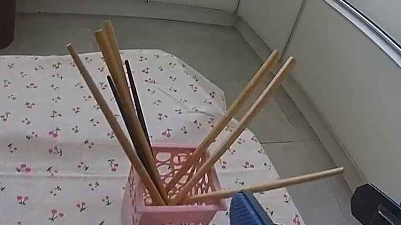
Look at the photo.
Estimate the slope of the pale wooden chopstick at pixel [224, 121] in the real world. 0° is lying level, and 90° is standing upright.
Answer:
55 degrees
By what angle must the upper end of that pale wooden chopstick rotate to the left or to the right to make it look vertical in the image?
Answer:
Turn it left by 39 degrees
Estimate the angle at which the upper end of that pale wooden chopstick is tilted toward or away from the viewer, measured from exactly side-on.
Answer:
Toward by 6 degrees
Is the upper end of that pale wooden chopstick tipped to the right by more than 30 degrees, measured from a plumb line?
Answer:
No
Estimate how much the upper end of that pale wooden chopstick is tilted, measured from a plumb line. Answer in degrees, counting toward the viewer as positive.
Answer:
-32
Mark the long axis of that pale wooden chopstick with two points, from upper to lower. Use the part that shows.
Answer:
[277, 50] and [166, 189]
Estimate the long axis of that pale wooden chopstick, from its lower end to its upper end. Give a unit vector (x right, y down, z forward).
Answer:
[0.62, -0.78, -0.12]
